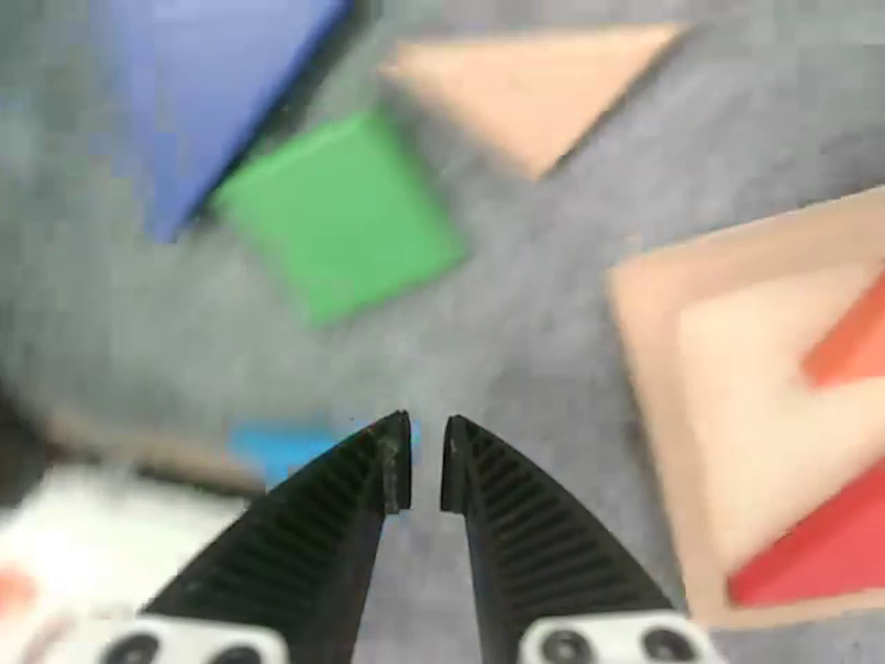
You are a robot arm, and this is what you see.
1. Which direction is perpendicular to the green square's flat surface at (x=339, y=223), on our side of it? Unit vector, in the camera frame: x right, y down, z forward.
[-0.07, 0.50, -0.86]
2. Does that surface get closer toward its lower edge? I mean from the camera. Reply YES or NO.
NO
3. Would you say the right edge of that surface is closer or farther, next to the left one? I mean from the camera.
Closer.
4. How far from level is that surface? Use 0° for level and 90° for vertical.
2°.
